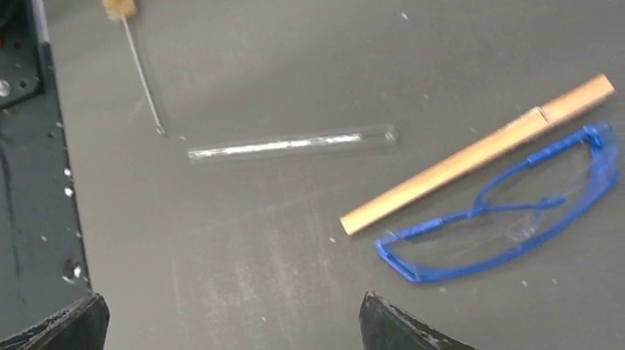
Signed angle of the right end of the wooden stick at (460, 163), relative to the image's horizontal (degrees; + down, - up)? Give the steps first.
Ends: right (610, 82); left (342, 227)
Result: -28
